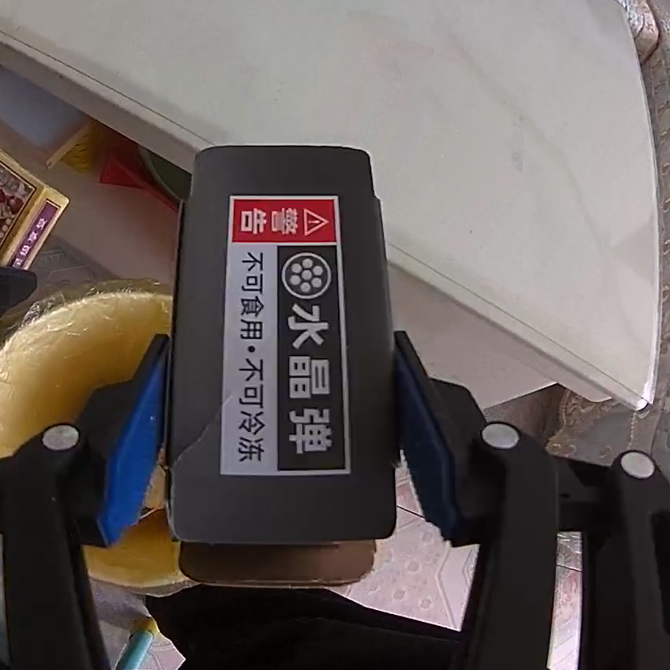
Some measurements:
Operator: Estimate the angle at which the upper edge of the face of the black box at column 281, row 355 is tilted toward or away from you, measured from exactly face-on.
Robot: away from me by 13°
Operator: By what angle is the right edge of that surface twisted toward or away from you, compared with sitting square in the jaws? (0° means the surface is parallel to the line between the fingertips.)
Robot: away from me by 1°
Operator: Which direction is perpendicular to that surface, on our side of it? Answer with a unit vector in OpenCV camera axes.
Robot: x=0.12, y=-0.26, z=-0.96
